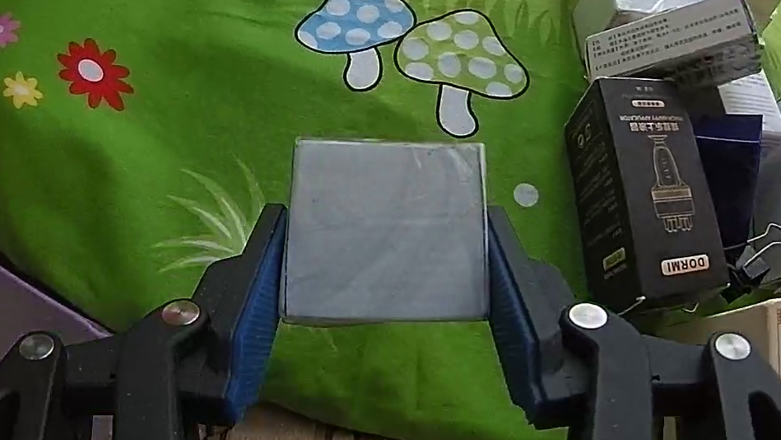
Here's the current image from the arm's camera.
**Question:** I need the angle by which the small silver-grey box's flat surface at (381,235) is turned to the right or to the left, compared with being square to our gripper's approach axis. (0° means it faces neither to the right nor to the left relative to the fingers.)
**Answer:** 2° to the right

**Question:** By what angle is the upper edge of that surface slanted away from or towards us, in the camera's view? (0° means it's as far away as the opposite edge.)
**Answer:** 8° away from us

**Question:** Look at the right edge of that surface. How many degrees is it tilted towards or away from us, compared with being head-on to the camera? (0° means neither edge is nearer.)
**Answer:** 2° away from us

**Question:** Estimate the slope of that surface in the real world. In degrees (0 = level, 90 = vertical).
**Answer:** 12°

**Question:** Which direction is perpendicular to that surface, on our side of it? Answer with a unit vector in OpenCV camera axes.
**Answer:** [0.06, -0.17, -0.98]

